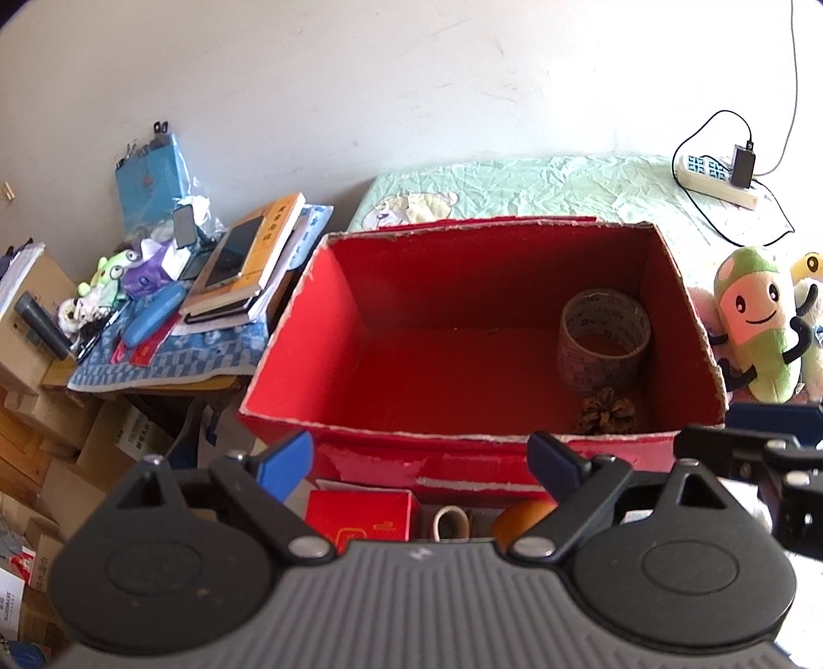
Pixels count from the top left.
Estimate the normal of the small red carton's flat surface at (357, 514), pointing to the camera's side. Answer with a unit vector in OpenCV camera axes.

[-0.22, -0.67, -0.71]

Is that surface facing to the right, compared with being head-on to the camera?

Nope

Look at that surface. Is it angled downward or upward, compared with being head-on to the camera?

Up

